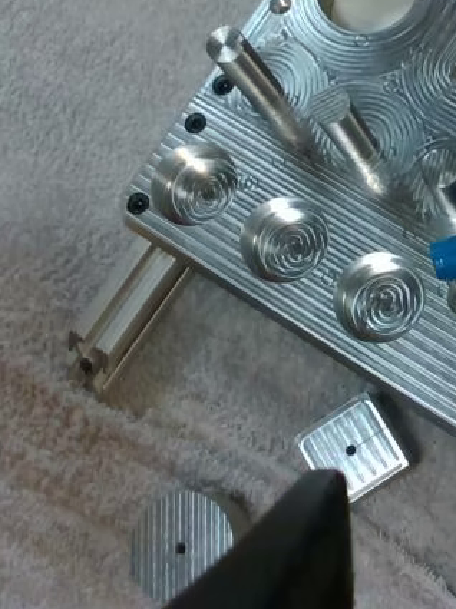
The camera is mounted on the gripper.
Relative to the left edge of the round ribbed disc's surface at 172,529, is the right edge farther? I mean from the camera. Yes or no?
No
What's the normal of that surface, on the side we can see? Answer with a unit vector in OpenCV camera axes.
x=-0.37, y=-0.25, z=-0.90
